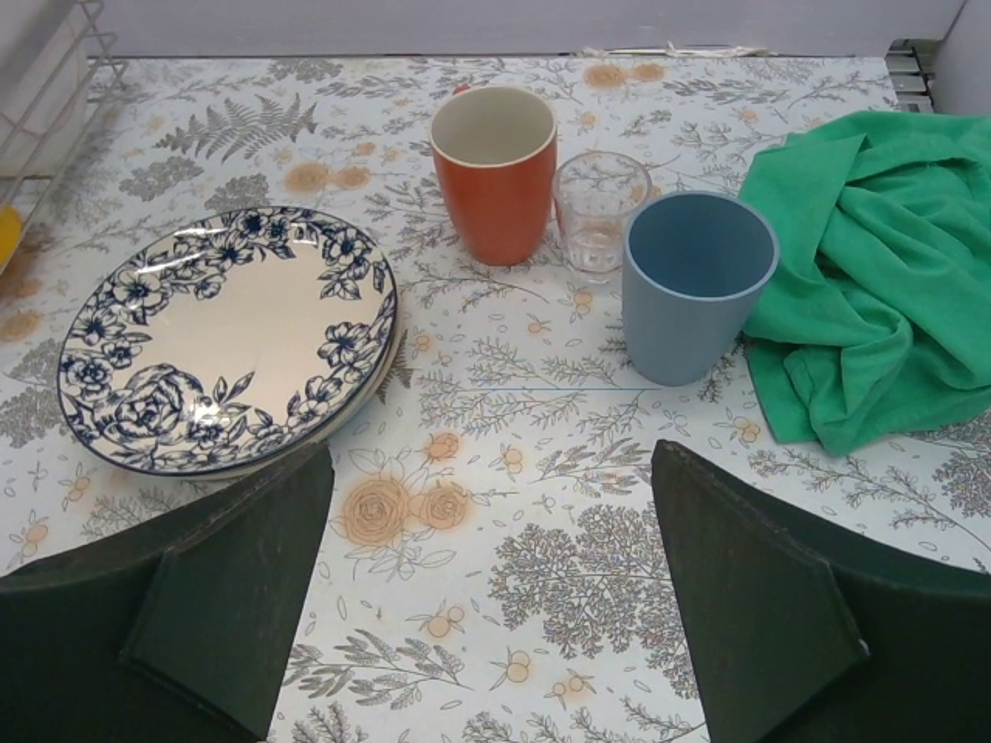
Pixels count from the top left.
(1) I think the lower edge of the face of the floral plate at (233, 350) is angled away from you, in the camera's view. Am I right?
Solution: nope
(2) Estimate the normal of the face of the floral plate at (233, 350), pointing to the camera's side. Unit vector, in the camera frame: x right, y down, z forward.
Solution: x=-0.05, y=-0.57, z=-0.82
